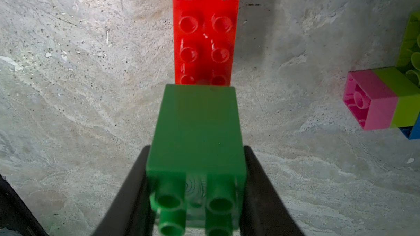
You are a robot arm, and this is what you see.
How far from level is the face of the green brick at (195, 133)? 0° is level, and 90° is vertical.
89 deg
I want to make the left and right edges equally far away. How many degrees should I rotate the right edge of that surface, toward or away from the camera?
turn it 3 deg toward the camera
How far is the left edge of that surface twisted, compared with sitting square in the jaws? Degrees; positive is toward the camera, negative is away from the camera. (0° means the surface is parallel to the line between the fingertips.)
1
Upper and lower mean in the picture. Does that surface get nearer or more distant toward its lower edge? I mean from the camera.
nearer
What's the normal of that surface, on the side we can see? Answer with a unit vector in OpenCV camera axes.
x=0.07, y=-0.66, z=-0.75
